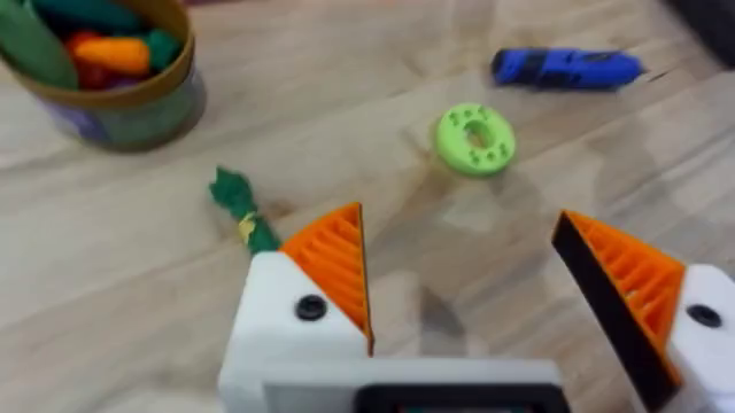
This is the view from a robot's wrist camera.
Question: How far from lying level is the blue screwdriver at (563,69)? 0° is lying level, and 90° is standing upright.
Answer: 1 deg

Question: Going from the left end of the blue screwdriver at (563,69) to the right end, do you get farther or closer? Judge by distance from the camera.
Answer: farther

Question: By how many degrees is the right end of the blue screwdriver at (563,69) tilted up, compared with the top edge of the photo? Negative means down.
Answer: -4

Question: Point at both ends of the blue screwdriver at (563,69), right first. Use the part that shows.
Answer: (644,74) and (491,64)

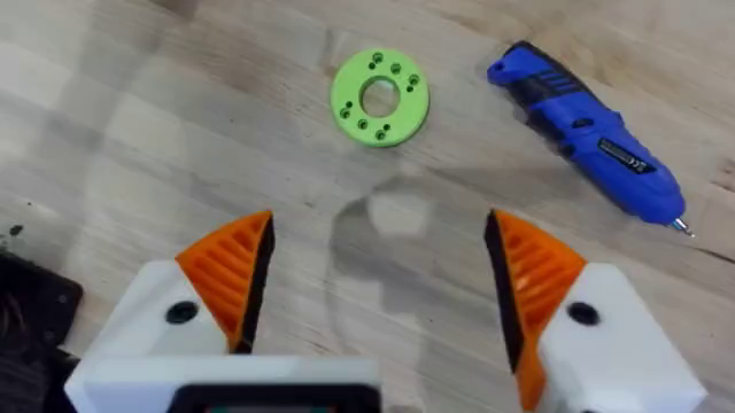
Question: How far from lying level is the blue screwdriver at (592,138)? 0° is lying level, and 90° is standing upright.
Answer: 2 deg

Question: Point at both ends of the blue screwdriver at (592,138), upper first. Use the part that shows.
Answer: (505,50) and (691,238)

